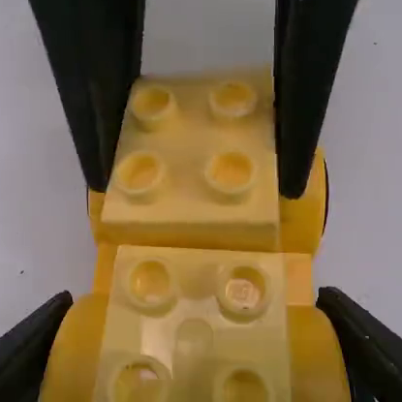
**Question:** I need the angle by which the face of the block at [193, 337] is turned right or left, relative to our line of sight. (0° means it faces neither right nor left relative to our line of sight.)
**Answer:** left by 3 degrees

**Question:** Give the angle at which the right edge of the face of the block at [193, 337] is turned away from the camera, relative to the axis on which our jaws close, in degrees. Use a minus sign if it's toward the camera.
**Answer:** -2

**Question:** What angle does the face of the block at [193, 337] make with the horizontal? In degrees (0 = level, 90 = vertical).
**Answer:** 2 degrees

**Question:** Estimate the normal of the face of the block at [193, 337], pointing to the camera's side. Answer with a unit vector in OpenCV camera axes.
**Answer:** x=-0.03, y=-0.39, z=-0.92

